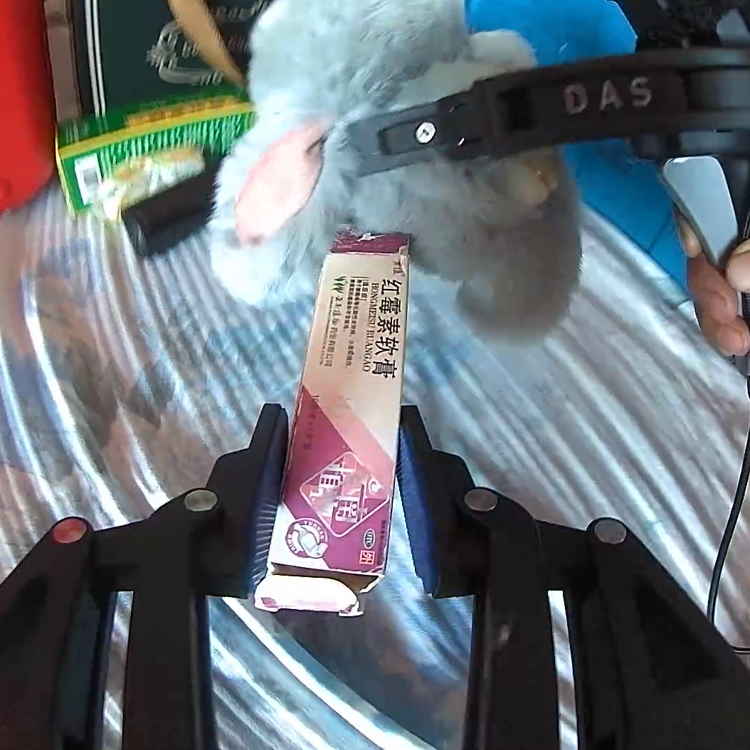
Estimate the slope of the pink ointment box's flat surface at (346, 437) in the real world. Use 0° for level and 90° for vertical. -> 11°
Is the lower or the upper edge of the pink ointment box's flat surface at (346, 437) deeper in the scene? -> Upper
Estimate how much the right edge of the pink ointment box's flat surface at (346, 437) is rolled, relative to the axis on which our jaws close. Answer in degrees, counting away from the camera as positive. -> 0
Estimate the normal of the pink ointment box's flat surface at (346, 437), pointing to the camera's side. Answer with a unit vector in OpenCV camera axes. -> [0.09, -0.41, -0.91]
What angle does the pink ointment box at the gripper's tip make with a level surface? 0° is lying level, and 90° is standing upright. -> 8°
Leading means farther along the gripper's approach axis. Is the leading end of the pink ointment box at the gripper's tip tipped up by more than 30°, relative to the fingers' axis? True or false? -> True
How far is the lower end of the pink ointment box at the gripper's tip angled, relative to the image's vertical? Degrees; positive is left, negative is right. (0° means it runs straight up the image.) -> 8
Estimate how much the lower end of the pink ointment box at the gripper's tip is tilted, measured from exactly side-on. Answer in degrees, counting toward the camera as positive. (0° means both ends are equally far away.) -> 22
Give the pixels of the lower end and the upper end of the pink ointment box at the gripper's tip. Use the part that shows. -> (317, 619) and (372, 231)
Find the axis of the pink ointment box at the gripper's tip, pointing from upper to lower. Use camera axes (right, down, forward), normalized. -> [-0.10, 0.90, -0.42]
